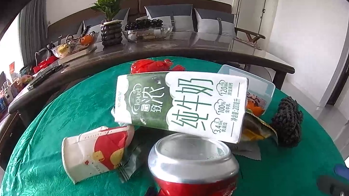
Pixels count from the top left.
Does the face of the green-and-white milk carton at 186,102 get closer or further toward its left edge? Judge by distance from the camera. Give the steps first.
Normal (right, down, forward): [-0.45, -0.09, -0.89]
Result: Further.
